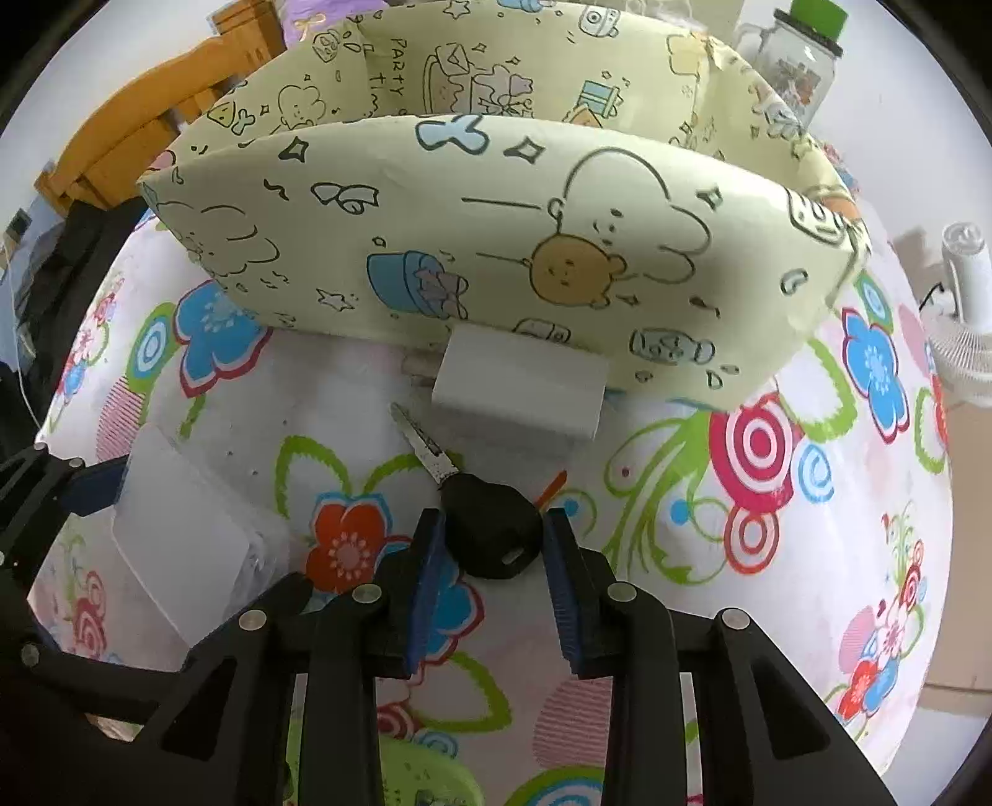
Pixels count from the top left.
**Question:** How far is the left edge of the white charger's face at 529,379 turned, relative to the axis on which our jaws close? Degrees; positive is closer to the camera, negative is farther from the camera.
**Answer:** -2

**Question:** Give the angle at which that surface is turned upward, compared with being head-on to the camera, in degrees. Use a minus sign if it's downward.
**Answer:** 23

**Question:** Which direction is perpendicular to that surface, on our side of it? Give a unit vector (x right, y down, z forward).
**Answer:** [-0.02, -0.33, -0.94]

